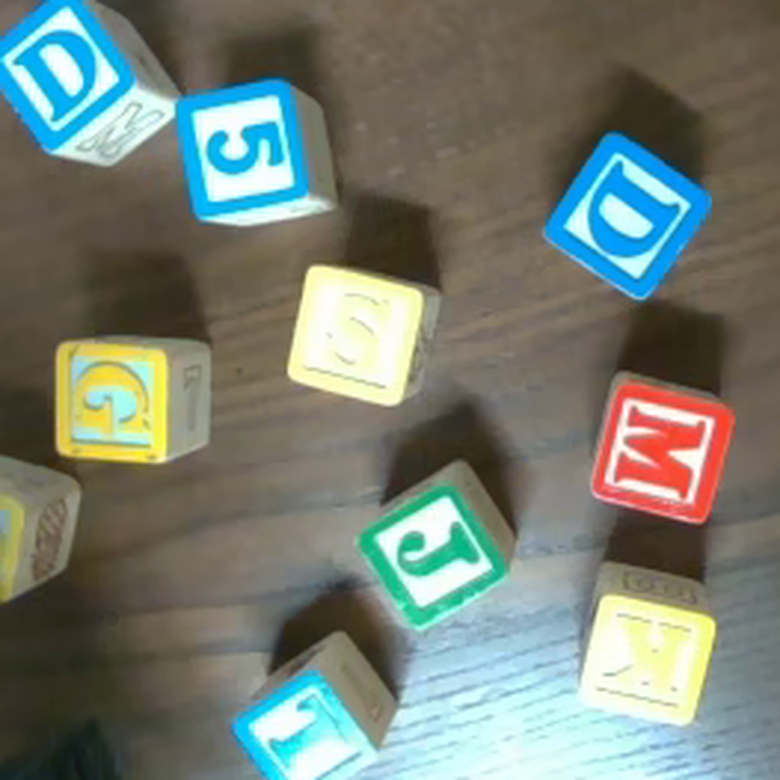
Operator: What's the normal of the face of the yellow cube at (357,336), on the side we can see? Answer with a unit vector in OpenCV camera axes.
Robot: (-0.21, 0.12, -0.97)
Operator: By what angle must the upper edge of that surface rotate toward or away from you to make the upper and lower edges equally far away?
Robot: turn it 4 degrees away from me
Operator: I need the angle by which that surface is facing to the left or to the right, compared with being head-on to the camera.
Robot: 14 degrees left
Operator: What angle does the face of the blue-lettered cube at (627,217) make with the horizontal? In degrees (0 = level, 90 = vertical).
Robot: 1 degree
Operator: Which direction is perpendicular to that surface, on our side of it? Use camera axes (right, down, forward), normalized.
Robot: (-0.21, 0.10, -0.97)
